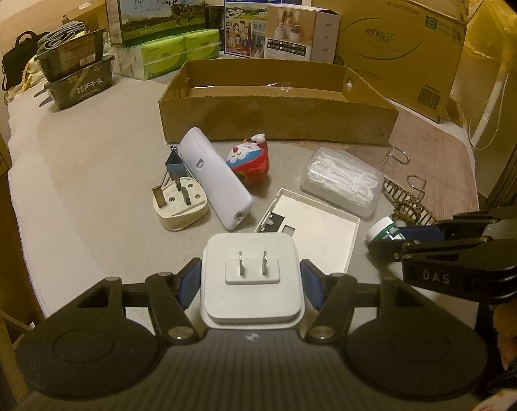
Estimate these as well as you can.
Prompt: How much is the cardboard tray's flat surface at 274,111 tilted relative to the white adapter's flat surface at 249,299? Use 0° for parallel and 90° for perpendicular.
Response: 82°

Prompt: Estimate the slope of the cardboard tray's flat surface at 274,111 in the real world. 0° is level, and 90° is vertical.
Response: 89°

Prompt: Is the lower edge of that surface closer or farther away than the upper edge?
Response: farther away

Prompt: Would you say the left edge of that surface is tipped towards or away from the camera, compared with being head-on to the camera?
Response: towards

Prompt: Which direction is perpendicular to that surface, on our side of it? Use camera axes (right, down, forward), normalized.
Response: x=0.09, y=0.76, z=-0.64

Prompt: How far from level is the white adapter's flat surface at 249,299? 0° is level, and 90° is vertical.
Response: 8°

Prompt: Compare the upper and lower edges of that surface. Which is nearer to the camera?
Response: lower

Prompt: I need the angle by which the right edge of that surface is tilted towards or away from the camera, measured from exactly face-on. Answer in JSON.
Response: {"direction": "none", "degrees": 0}

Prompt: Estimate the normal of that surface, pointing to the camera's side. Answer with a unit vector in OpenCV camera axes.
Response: x=0.03, y=-0.75, z=-0.66

